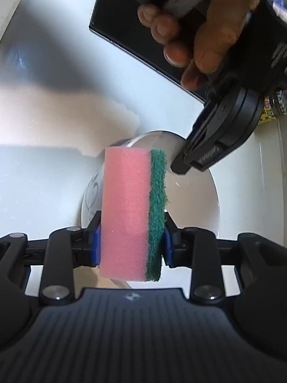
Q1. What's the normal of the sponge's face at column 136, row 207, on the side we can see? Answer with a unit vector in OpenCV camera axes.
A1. [-0.04, 0.00, -1.00]

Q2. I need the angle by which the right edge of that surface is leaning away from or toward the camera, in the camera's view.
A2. 4° toward

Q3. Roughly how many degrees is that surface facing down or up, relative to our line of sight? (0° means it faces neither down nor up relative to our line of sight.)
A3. 3° down

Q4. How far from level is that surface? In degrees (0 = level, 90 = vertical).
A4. 46°

